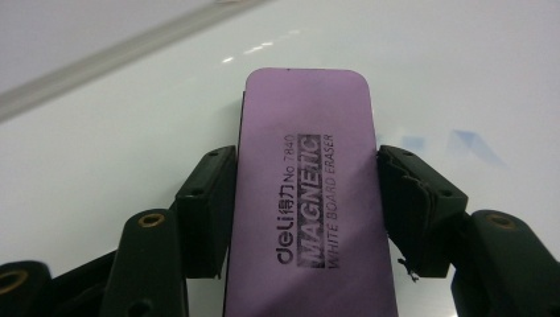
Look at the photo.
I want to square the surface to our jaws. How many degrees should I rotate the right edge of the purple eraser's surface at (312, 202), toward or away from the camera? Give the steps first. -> Normal (right, down, forward): x=-0.01, y=-0.42, z=-0.91
Line between the fingertips: x=1.00, y=0.00, z=0.00
Result: Turn it 1 degree away from the camera
